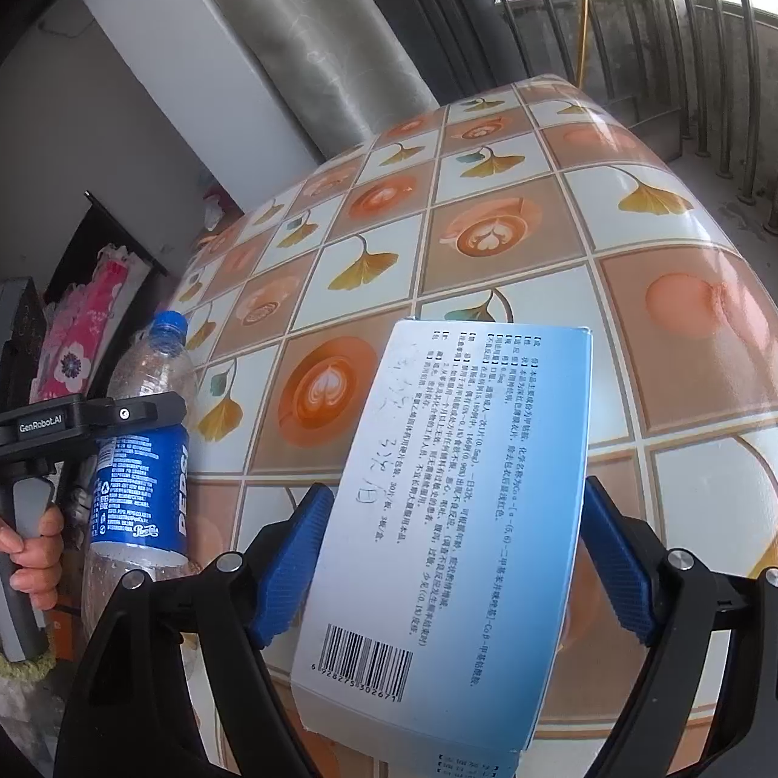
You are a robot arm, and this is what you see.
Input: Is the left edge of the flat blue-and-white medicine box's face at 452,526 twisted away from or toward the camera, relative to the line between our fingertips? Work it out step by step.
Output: Normal (right, down, forward): x=-0.34, y=-0.44, z=-0.83
Line between the fingertips: x=0.99, y=0.00, z=-0.17
Result: Away from the camera
